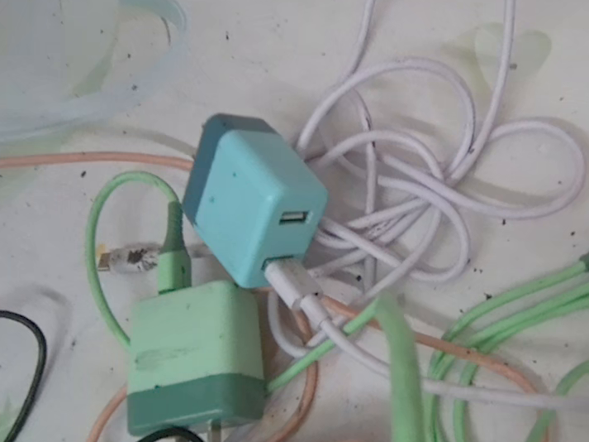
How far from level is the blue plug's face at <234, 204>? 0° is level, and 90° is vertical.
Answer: 34 degrees
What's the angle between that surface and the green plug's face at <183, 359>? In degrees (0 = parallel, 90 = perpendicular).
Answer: 35 degrees
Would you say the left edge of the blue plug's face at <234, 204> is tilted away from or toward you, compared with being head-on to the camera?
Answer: Away from me
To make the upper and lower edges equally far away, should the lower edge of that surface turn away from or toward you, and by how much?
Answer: Turn it toward me by 8 degrees
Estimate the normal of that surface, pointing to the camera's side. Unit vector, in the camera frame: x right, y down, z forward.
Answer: x=-0.66, y=0.11, z=-0.74
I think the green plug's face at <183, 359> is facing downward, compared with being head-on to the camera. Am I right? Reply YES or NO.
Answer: NO
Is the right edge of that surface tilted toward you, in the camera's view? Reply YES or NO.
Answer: YES
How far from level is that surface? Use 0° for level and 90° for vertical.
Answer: 2 degrees
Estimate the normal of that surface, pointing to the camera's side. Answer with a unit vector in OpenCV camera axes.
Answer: x=-0.37, y=-0.42, z=-0.83
